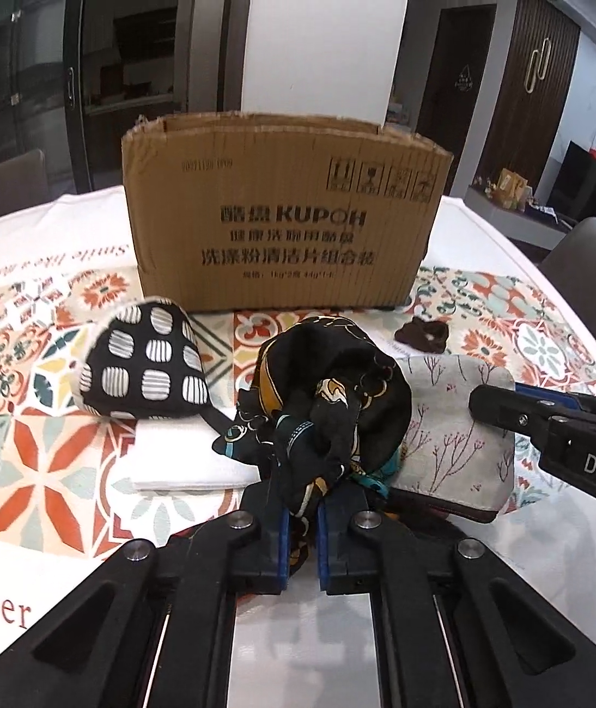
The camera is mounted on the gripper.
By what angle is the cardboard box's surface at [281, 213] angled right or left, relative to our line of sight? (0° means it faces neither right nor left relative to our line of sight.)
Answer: 6 deg right.
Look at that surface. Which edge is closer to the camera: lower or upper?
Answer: Upper.
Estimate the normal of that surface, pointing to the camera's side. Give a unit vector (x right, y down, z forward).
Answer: [0.14, 0.73, -0.67]
